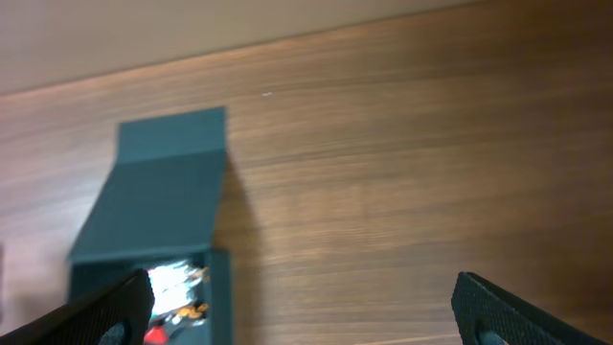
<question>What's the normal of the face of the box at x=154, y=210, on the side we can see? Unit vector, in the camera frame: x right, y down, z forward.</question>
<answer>[-0.13, -0.68, -0.72]</answer>
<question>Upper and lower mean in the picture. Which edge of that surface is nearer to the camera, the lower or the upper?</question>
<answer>The lower edge.</answer>
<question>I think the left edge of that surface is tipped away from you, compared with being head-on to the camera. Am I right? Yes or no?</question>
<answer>Yes.</answer>
